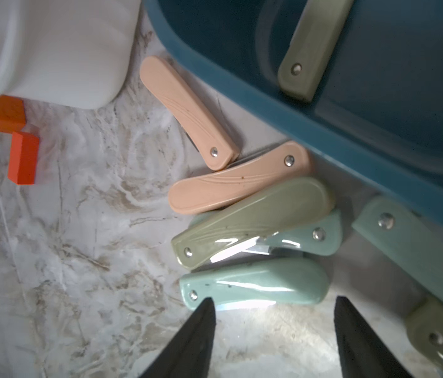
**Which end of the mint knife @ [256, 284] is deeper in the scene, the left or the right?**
left

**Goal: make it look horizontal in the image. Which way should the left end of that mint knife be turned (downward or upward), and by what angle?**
turn it 4° up

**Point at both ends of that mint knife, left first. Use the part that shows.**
[178, 290] and [329, 279]

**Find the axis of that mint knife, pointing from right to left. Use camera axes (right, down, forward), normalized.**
[-0.77, 0.22, 0.60]

